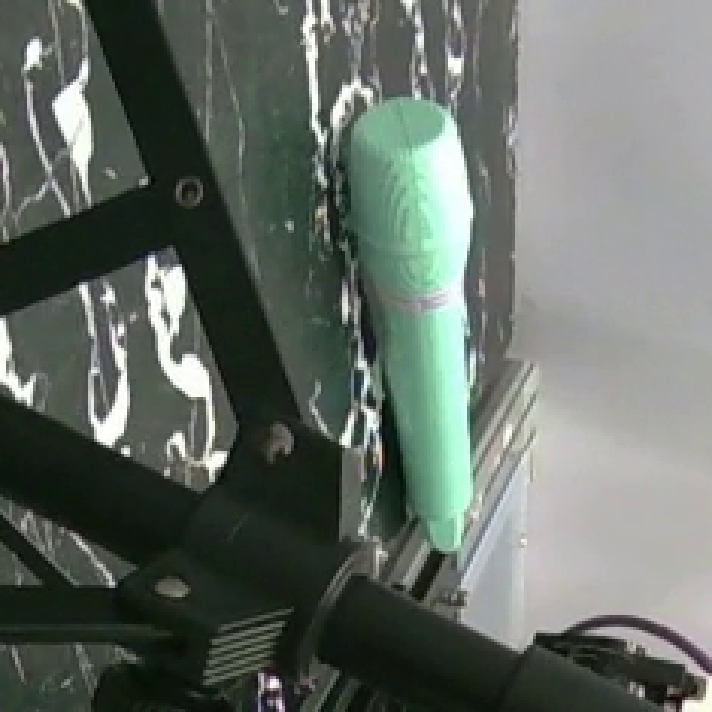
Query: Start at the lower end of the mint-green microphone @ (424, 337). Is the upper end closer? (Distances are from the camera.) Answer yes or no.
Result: Yes
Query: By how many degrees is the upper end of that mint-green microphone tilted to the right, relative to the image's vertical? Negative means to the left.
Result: -6
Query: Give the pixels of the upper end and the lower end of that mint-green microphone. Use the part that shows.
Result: (399, 99) and (447, 553)
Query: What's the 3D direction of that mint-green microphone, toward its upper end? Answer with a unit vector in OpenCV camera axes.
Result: x=-0.12, y=-0.70, z=-0.70
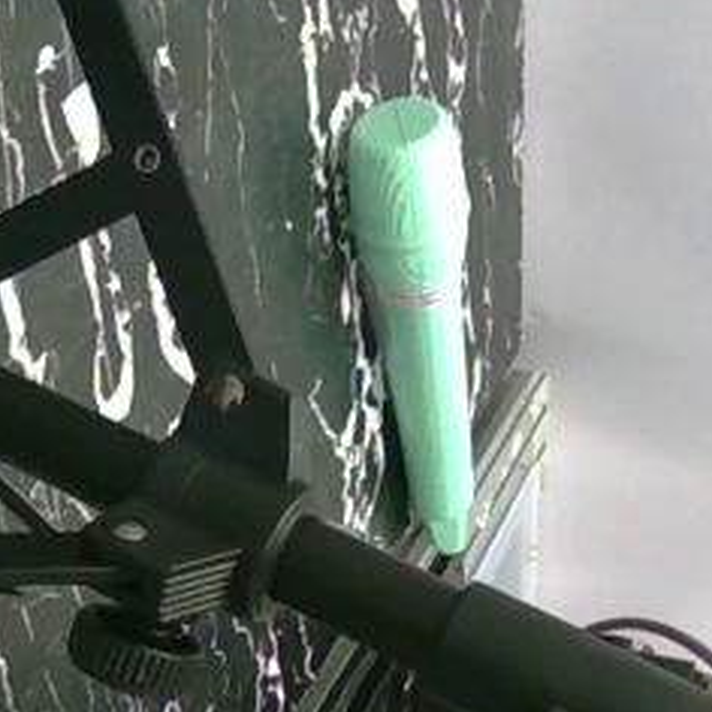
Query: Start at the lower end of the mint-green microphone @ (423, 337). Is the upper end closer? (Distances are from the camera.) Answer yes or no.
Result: Yes
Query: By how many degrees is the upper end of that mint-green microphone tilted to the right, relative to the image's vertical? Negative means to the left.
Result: -7
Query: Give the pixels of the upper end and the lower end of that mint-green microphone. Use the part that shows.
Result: (393, 100) and (450, 554)
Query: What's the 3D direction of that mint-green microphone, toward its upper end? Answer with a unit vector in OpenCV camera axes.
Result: x=-0.15, y=-0.73, z=-0.67
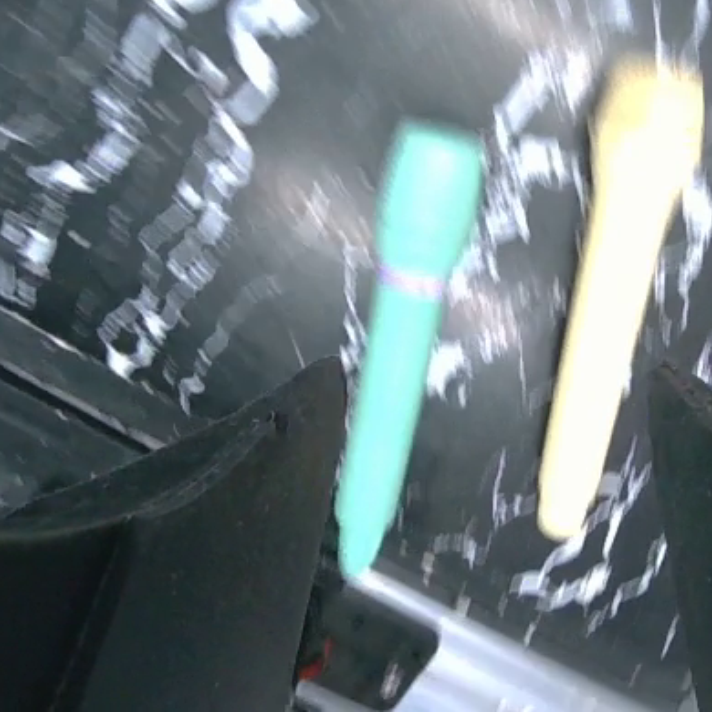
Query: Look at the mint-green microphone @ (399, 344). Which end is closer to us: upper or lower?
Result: Upper
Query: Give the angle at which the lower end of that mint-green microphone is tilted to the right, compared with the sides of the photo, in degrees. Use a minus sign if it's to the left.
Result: -11
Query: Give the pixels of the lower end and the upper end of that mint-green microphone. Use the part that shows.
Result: (353, 576) and (442, 126)
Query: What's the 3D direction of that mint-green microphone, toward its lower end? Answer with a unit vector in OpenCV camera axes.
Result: x=-0.15, y=0.89, z=0.43
